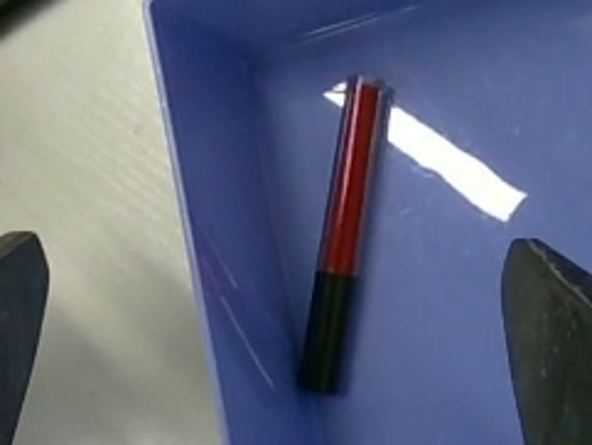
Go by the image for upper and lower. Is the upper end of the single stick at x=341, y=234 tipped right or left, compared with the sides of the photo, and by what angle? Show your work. Ends: upper x=367, y=80; lower x=315, y=393
Result: Right by 9°
